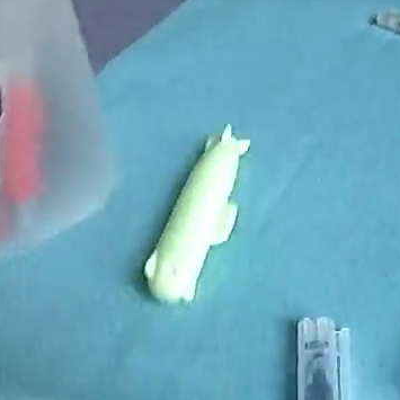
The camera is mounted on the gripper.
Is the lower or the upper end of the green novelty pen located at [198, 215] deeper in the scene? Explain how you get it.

Ends: upper [236, 128]; lower [162, 303]
Axis, lower to upper (right, down, forward): [0.26, -0.67, 0.70]
Result: The upper end.

